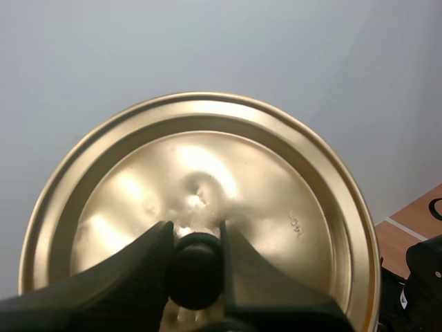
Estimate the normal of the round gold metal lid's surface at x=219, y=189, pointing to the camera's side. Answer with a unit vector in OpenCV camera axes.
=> x=-0.03, y=-0.15, z=-0.99
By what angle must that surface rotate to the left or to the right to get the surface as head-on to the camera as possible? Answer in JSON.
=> {"turn": "right", "degrees": 2}
